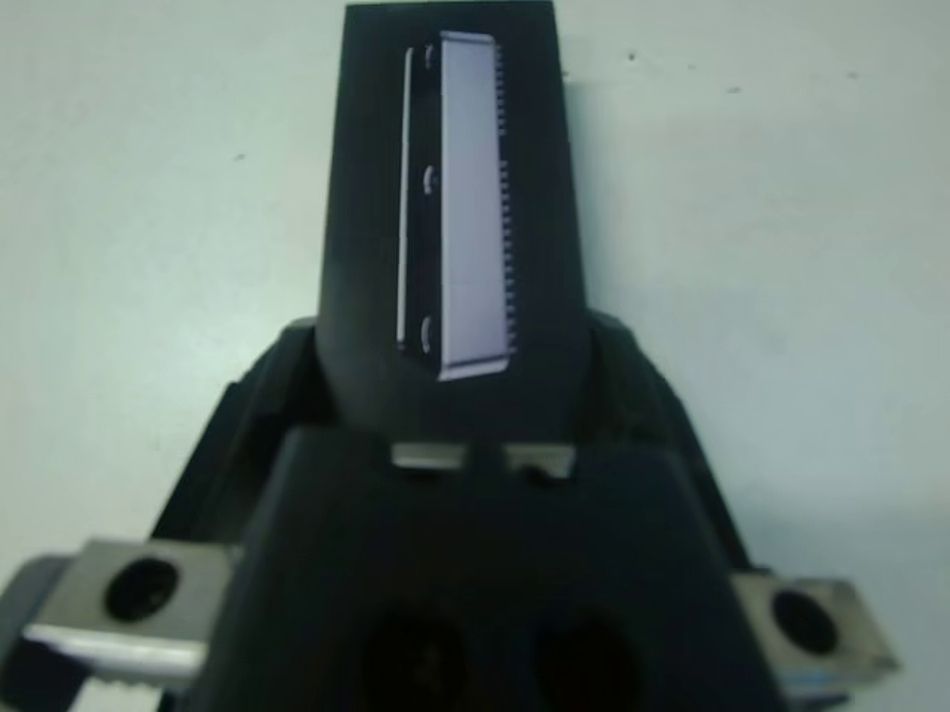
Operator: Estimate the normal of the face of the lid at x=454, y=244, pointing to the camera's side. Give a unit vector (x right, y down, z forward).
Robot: x=0.03, y=-0.27, z=-0.96
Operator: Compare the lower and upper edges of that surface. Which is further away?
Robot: upper
